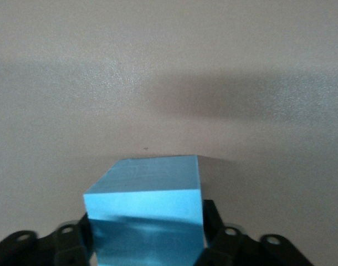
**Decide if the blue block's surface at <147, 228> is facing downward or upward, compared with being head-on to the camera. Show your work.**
Normal (right, down, forward): [-0.08, 0.20, -0.98]
Result: down

